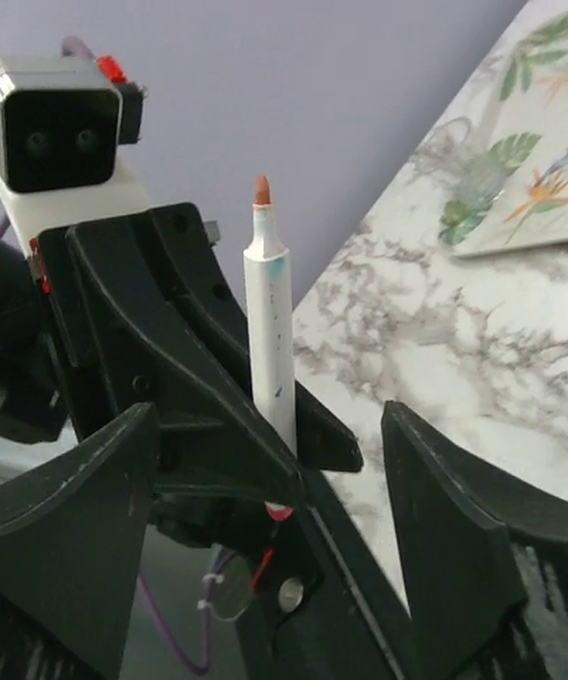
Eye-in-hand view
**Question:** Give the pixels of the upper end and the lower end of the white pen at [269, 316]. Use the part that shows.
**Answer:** [260, 176] and [279, 453]

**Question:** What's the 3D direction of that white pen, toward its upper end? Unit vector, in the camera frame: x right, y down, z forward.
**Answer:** (-0.05, -0.92, -0.39)

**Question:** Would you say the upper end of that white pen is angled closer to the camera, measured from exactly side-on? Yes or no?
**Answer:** yes

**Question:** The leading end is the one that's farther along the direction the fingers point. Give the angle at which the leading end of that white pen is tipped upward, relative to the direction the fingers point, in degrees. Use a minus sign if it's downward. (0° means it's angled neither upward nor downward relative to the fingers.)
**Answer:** 63

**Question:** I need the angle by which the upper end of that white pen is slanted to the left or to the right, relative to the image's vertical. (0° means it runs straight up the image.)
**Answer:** to the left by 4°

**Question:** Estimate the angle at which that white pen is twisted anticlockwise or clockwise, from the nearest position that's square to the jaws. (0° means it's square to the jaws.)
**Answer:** anticlockwise by 2°

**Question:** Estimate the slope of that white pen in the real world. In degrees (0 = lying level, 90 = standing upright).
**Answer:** 40°

